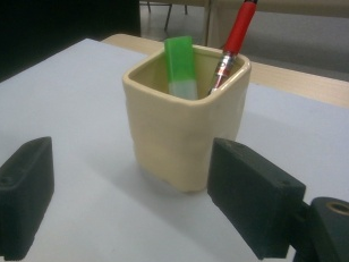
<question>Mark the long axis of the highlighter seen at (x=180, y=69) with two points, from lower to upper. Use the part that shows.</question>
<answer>(x=184, y=101) and (x=177, y=36)</answer>
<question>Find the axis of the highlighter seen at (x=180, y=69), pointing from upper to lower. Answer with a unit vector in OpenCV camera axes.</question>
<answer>[0.10, 0.99, 0.00]</answer>
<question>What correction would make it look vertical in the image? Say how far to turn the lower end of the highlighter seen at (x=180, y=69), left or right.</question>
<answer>turn it 6° left</answer>
